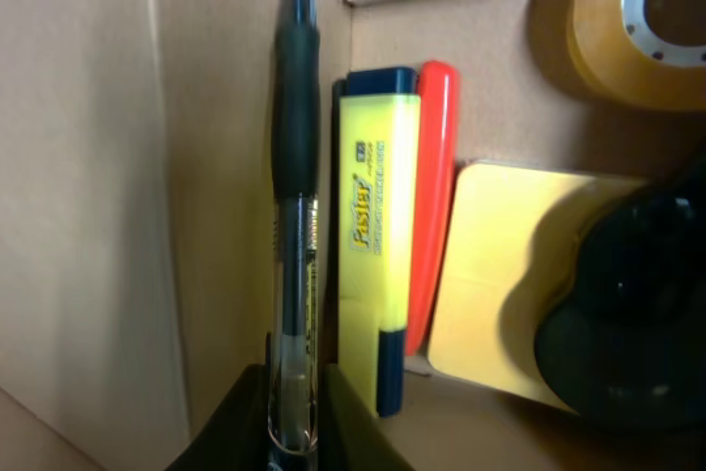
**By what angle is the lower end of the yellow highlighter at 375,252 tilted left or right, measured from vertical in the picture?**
2 degrees left.

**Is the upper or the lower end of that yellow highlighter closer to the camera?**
Upper.

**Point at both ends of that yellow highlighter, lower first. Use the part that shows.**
369,414 and 379,94

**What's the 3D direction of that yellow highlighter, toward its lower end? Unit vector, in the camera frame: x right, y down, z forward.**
[-0.02, 0.97, 0.24]

